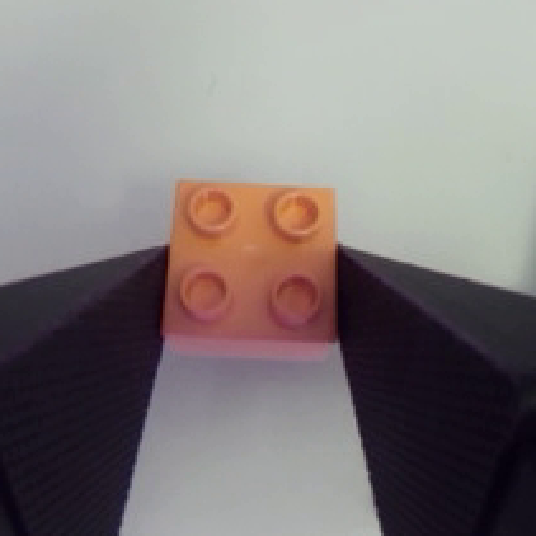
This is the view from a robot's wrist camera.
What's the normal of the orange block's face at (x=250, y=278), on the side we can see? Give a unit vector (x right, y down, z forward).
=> (0.00, -0.16, -0.99)
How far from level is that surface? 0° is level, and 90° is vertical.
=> 8 degrees
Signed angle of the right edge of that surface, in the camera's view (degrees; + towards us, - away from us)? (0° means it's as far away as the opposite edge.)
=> 2
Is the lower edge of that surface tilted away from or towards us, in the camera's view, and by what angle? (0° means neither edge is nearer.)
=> Towards by 8 degrees
